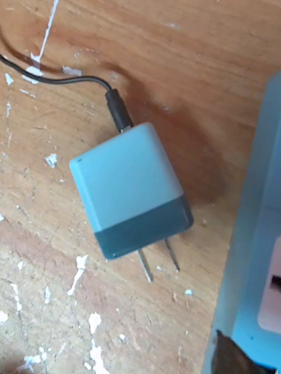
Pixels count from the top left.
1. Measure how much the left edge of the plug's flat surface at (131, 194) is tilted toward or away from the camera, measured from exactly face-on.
3° away from the camera
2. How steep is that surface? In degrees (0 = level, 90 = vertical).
3°
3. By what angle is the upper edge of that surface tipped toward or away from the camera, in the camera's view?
5° toward the camera
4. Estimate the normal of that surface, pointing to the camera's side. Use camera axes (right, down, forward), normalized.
x=-0.03, y=0.07, z=-1.00
